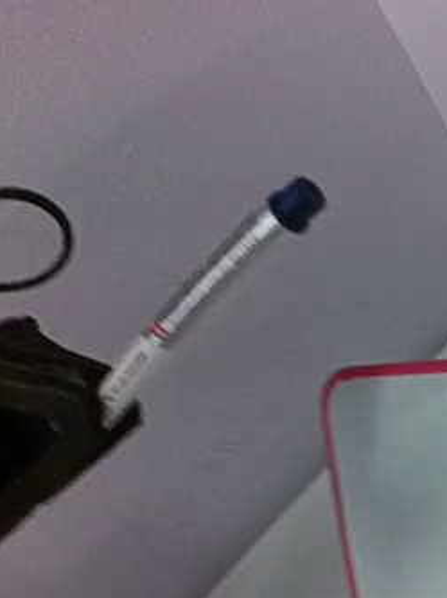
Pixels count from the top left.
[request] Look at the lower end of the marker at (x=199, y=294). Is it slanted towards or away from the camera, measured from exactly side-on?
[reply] away
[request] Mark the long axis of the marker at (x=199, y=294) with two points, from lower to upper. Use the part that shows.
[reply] (x=93, y=414) and (x=315, y=184)
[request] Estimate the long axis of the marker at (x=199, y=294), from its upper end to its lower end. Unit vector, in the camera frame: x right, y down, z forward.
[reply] [-0.58, 0.56, 0.59]
